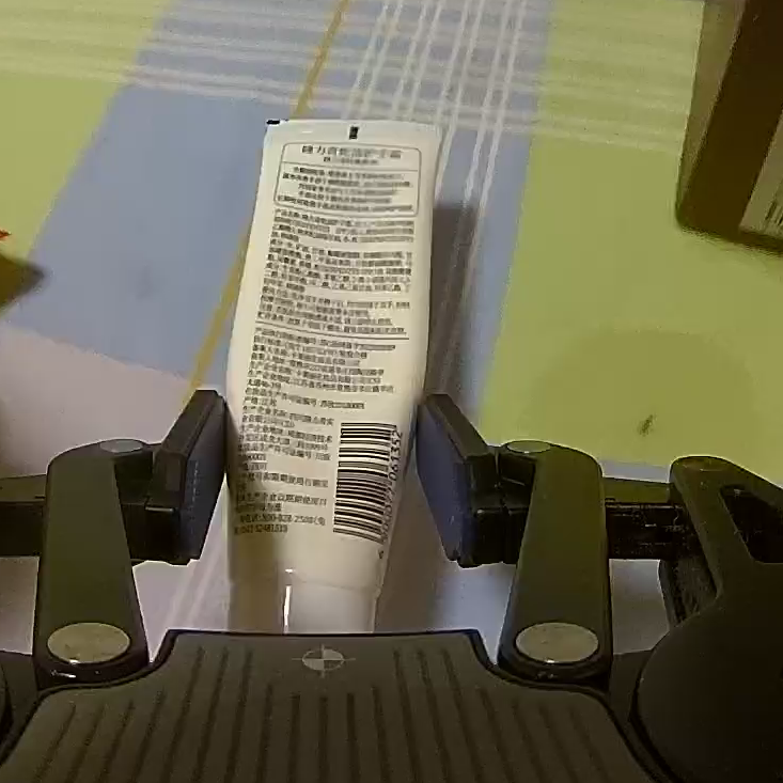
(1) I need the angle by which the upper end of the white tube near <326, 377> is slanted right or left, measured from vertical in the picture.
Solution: Right by 7 degrees
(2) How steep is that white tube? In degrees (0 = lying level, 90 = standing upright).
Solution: 2 degrees
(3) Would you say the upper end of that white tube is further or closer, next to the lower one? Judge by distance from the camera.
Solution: Further
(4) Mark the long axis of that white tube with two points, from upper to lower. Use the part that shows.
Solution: <359, 115> and <292, 637>
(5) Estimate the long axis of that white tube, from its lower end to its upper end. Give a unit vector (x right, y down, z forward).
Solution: [0.08, -0.93, 0.35]
